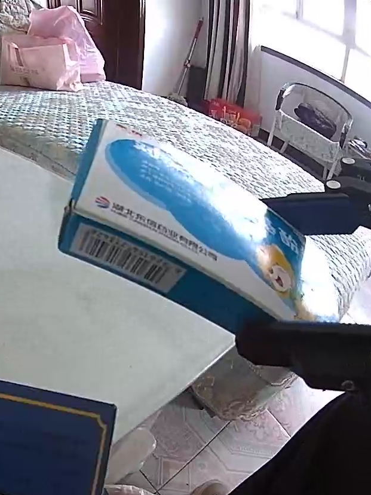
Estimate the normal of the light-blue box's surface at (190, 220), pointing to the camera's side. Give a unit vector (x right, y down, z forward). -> (0.51, -0.58, -0.64)
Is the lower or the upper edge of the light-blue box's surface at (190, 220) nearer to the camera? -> The lower edge
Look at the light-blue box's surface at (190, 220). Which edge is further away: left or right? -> The right edge
